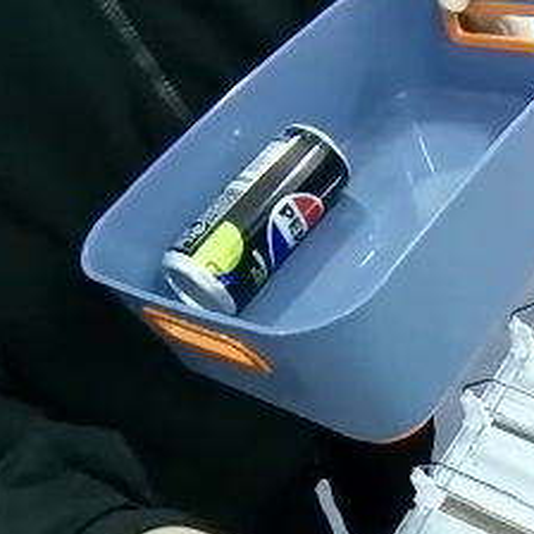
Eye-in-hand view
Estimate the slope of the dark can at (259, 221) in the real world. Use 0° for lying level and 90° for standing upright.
2 degrees.
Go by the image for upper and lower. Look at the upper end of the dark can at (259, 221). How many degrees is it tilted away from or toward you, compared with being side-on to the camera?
Away by 24 degrees.
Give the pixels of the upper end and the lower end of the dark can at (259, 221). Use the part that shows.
(335, 143) and (186, 301)
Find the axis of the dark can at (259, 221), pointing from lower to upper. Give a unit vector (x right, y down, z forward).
x=0.61, y=-0.70, z=0.37
